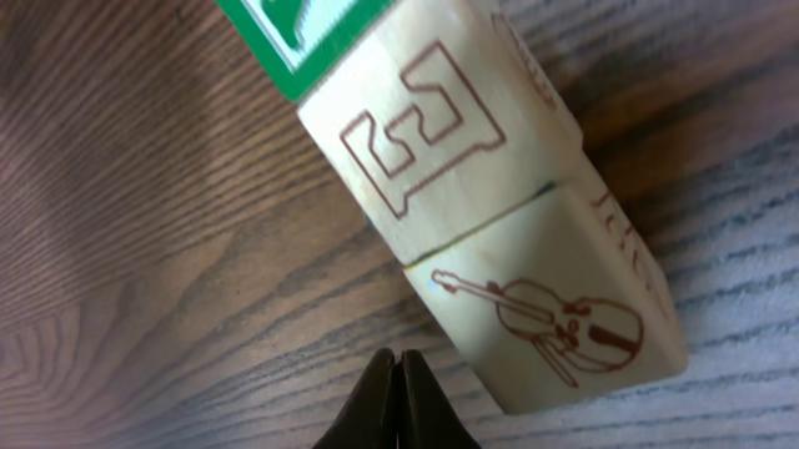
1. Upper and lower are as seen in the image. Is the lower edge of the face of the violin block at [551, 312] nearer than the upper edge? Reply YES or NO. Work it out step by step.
Normal (right, down, forward): [-0.39, 0.35, -0.85]
Result: NO
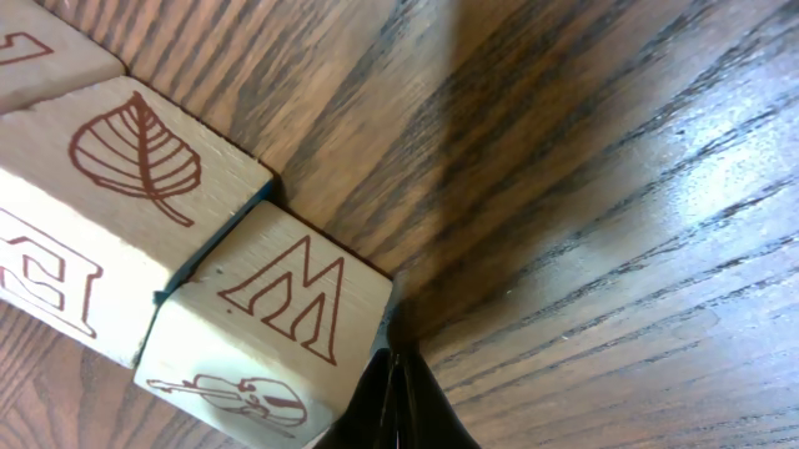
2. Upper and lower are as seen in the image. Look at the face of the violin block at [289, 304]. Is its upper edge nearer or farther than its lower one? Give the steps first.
Normal (right, down, forward): [0.52, -0.55, -0.65]
Result: Farther.
